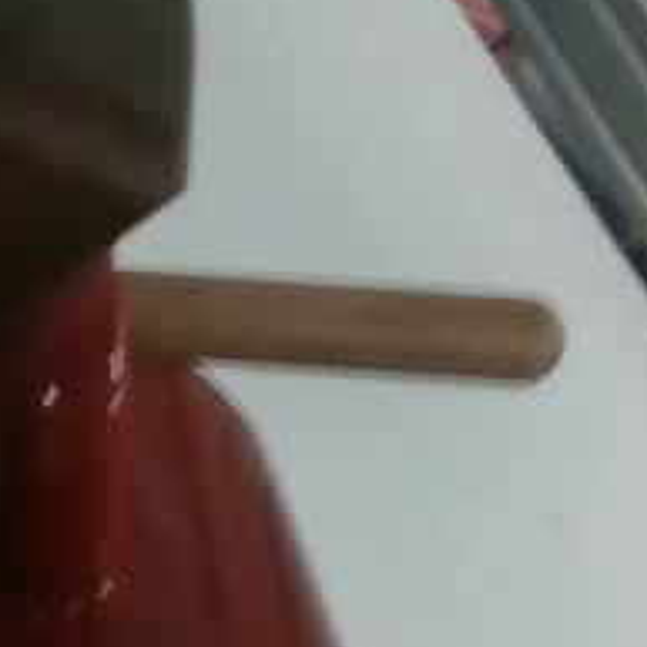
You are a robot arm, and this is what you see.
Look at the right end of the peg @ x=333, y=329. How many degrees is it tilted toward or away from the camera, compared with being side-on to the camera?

Away from the camera by 7 degrees

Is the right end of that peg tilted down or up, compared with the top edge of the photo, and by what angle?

Down by 5 degrees

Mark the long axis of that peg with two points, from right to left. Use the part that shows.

x=564, y=349 and x=115, y=311

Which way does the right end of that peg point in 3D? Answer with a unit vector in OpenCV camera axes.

(0.99, 0.10, 0.11)

